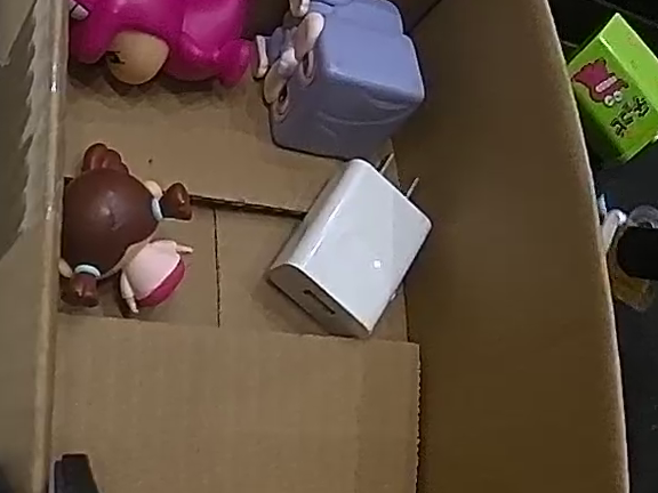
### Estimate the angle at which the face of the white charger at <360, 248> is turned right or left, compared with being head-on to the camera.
29° right

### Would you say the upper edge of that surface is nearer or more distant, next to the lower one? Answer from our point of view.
more distant

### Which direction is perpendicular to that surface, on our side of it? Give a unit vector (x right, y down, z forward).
(0.45, -0.19, -0.88)

